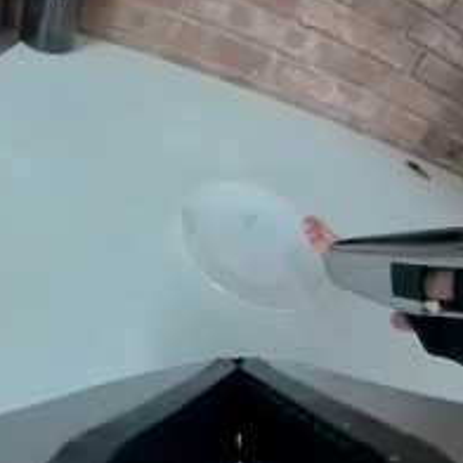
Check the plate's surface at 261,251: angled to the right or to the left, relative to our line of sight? Right
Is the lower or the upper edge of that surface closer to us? Lower
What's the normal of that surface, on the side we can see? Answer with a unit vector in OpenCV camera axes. [0.38, -0.63, -0.67]
